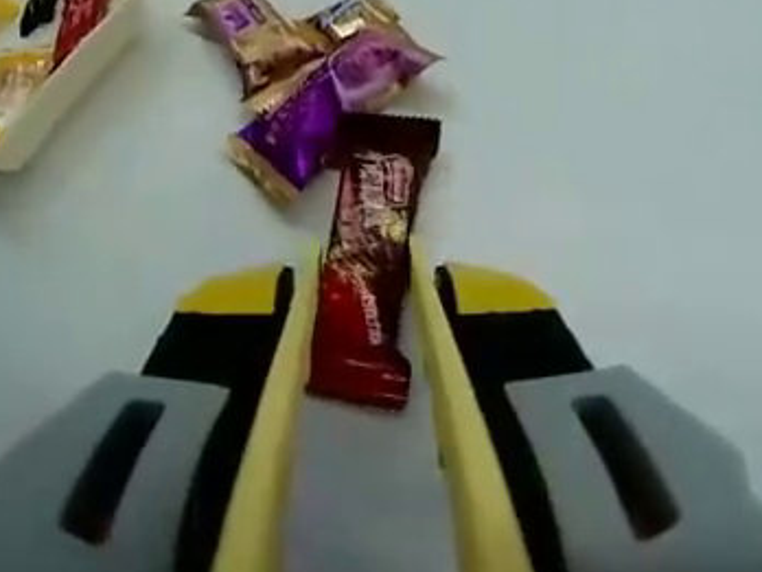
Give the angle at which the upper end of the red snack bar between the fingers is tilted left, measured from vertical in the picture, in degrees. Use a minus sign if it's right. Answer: -7
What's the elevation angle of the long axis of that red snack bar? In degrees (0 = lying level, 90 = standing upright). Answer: 2°
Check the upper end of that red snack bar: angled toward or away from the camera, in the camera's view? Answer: away
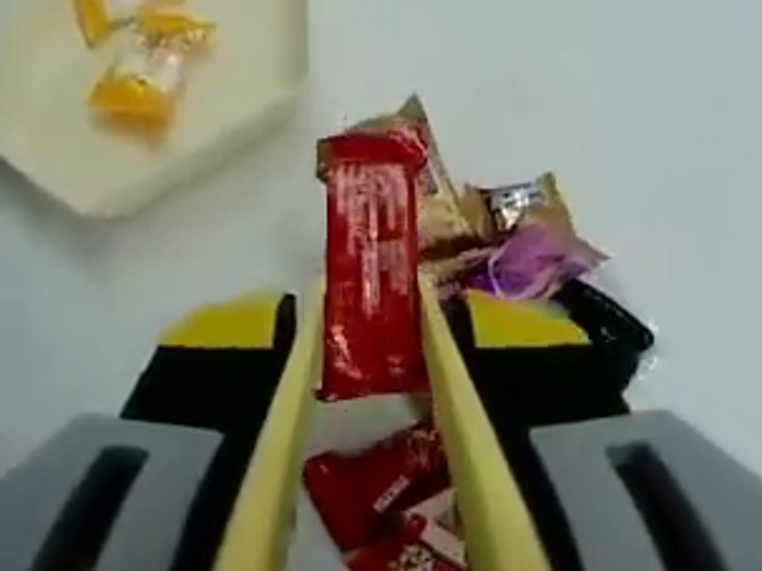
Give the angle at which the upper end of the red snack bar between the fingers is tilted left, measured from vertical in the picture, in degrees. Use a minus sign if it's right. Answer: 1
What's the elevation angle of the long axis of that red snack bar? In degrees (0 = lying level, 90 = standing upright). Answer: 7°
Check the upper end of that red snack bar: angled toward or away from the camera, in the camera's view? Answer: away
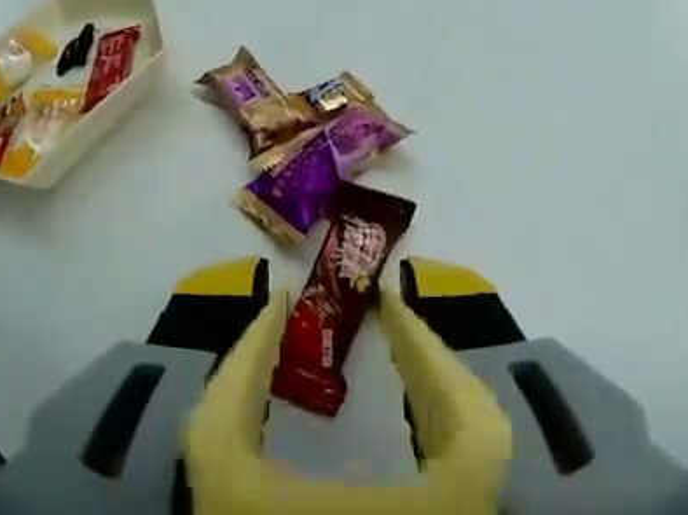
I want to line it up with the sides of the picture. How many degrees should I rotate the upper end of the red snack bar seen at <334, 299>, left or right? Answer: turn it left by 22°
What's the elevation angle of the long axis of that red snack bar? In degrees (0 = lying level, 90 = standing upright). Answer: 1°
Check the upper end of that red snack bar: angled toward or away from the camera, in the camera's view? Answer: away
